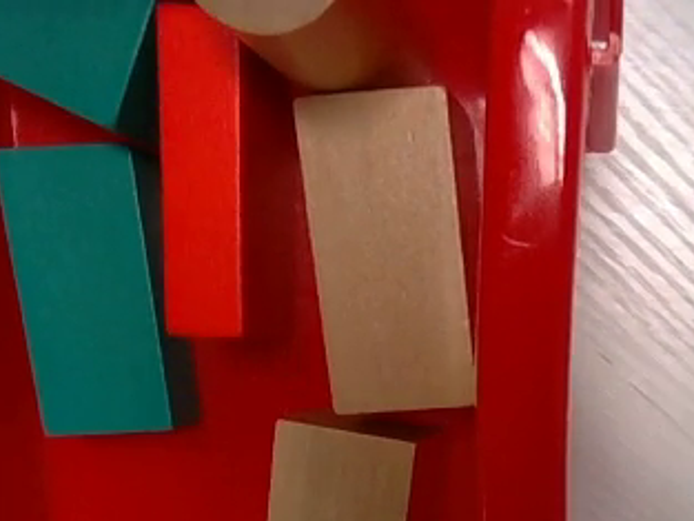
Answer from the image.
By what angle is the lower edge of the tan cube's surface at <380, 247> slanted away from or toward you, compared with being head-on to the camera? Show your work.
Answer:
Normal (right, down, forward): x=-0.22, y=-0.03, z=-0.97
Result: 2° toward me
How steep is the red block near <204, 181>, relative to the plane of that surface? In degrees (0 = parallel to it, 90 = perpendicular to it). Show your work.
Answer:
Ends: upper <200, 6>; lower <208, 337>
Axis, lower to upper (right, down, forward): x=0.05, y=-1.00, z=0.05
Other normal: x=-0.22, y=-0.03, z=-0.97
Result: 2°
